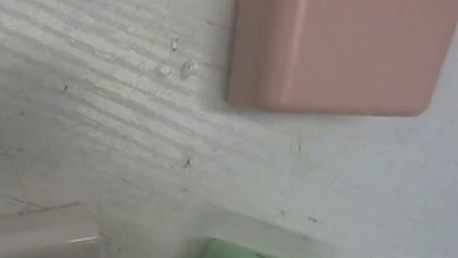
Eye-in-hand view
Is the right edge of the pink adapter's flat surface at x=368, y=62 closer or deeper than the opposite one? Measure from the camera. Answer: deeper
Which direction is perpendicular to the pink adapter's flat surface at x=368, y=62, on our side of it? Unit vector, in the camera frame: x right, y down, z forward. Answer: (0.31, 0.12, -0.94)
